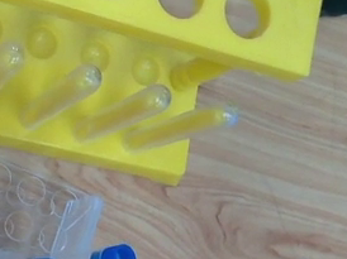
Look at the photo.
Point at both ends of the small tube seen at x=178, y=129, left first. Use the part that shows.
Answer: x=124, y=147 and x=236, y=109
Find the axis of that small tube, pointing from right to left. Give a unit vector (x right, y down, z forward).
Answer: (-0.61, 0.19, 0.77)
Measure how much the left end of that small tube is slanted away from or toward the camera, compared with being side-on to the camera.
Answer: away by 51 deg
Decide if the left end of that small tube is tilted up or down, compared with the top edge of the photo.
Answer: down
